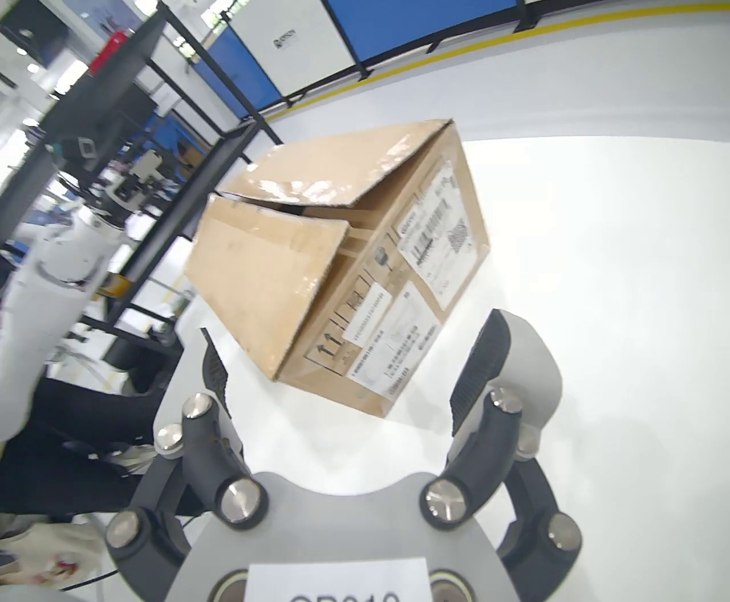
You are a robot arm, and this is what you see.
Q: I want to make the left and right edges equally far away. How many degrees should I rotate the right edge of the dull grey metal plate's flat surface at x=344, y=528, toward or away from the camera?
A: Turn it 3 degrees away from the camera.
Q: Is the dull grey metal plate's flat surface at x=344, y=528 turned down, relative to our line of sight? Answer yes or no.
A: No.
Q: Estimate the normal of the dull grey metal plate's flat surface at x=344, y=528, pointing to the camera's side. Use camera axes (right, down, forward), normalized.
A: (-0.01, -0.84, -0.54)
